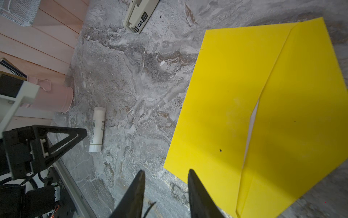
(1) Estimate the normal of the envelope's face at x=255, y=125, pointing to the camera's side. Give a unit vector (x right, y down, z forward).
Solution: [-0.48, -0.19, -0.86]
